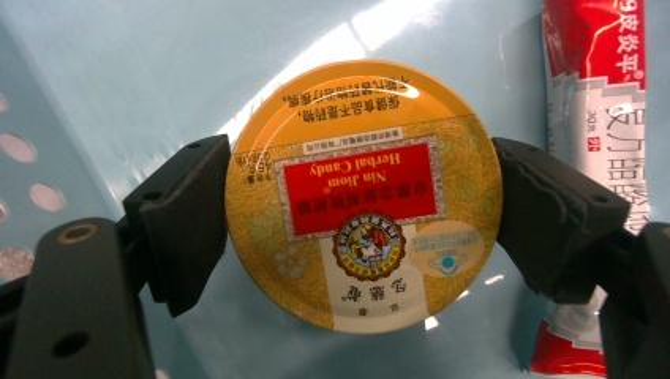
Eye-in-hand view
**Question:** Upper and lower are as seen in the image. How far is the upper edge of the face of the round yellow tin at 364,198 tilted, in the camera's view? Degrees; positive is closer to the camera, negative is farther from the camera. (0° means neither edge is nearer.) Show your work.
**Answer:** Normal (right, down, forward): (0.02, 0.08, -1.00)
Result: 6

